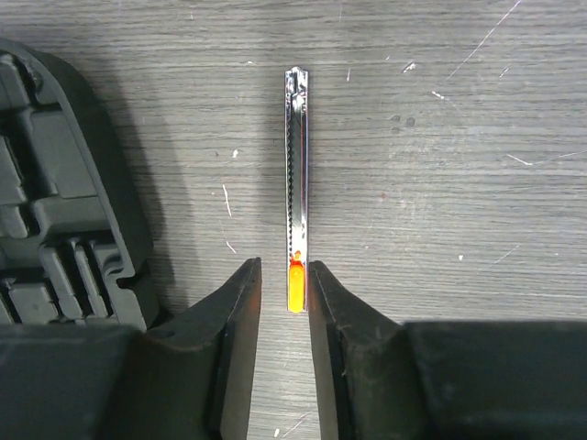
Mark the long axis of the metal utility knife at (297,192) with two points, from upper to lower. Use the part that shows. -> (296,67) and (298,312)
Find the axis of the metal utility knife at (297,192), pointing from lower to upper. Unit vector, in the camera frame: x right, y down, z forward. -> x=-0.01, y=-0.95, z=-0.32
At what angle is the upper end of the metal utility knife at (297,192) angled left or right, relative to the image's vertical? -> 0 deg
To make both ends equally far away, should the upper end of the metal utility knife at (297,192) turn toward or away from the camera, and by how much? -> turn it away from the camera by 16 deg
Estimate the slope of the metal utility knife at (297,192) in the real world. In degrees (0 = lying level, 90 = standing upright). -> 3 deg
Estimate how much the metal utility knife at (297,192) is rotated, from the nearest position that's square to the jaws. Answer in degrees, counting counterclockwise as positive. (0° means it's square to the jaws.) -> 1
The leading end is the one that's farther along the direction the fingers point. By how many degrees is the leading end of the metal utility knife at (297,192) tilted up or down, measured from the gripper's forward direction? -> up by 59 deg
